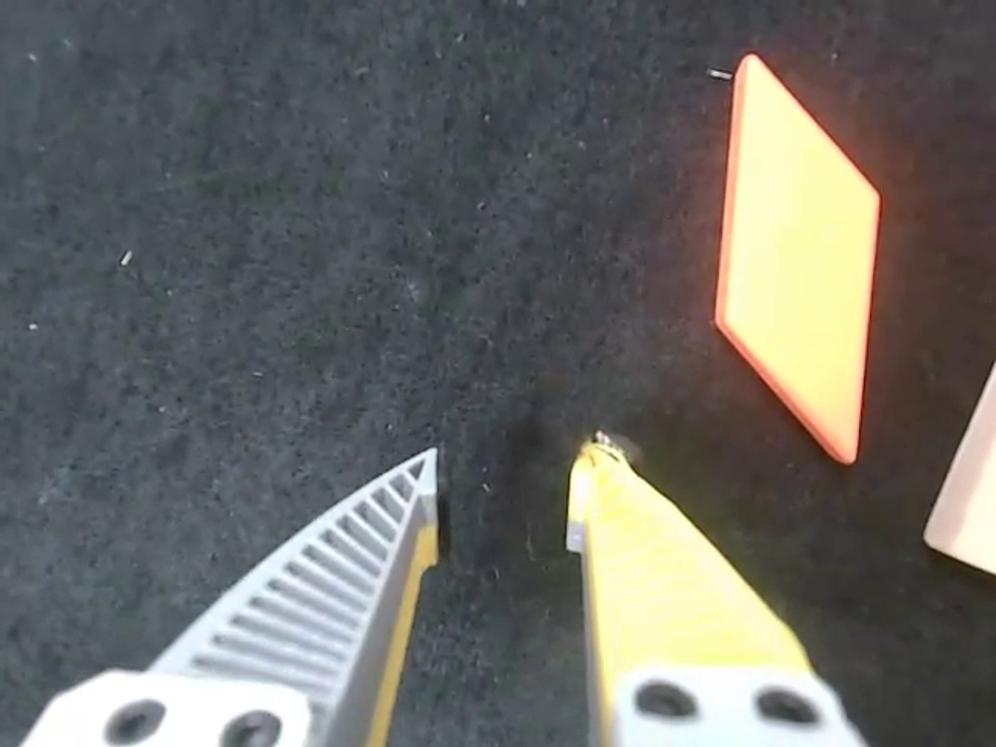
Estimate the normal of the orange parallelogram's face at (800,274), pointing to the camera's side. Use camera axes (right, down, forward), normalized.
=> x=0.04, y=0.01, z=-1.00
